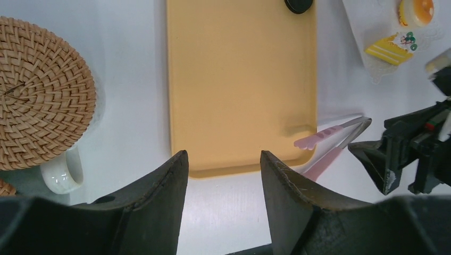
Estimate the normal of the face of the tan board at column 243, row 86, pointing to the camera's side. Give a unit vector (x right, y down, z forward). (0.38, 0.04, -0.92)
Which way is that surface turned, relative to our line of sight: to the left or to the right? right
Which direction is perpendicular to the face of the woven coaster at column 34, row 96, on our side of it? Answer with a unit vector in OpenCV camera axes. (0.40, 0.03, -0.92)
